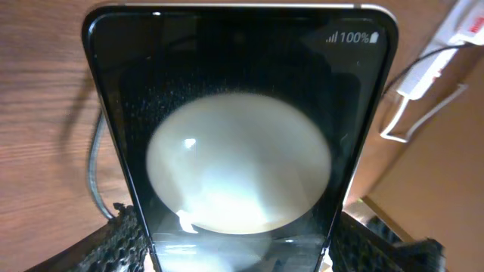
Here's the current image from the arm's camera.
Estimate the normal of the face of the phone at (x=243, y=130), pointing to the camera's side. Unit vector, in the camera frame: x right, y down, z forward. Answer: [-0.01, 0.47, -0.88]
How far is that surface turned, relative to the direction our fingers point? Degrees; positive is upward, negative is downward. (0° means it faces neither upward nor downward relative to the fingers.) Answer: -2
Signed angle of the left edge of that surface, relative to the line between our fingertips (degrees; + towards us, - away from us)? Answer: 0
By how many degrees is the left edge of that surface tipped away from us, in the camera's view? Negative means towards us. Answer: 0
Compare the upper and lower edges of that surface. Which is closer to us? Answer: the upper edge
